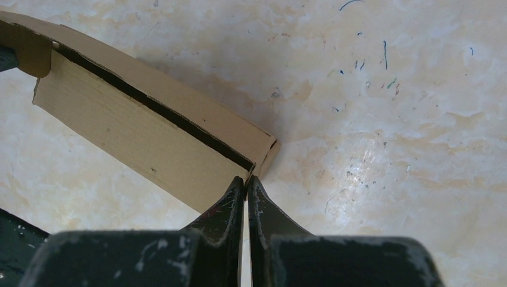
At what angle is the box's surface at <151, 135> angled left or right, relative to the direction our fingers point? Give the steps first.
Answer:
Normal (right, down, forward): [-0.27, 0.25, -0.93]
Fingers: [0.00, -0.76, 0.65]
Result: left by 19 deg
